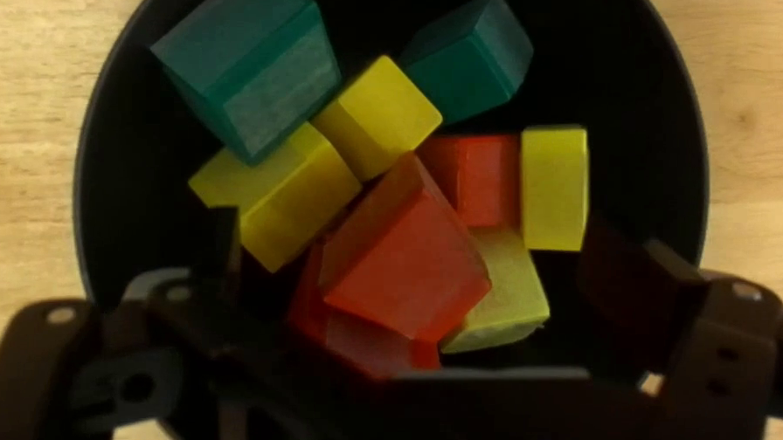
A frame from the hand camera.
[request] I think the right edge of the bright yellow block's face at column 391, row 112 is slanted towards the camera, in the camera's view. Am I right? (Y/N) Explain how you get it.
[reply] Normal (right, down, forward): [0.21, 0.16, -0.96]
Result: N
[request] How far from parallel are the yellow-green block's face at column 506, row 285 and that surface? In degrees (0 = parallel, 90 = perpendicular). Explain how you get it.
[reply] Normal (right, down, forward): [0.11, -0.15, -0.98]
Other normal: [0.21, 0.16, -0.96]
Result: 19°
